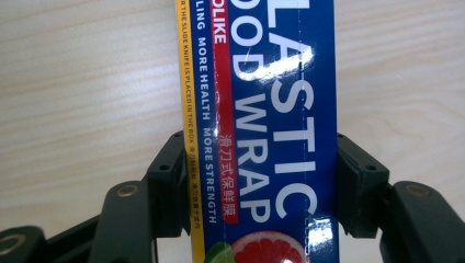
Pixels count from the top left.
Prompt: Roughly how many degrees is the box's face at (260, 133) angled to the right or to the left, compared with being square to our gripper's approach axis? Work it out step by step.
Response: Normal (right, down, forward): [0.05, 0.05, -1.00]
Fingers: [0.00, -0.30, 0.95]
Result: right by 3 degrees

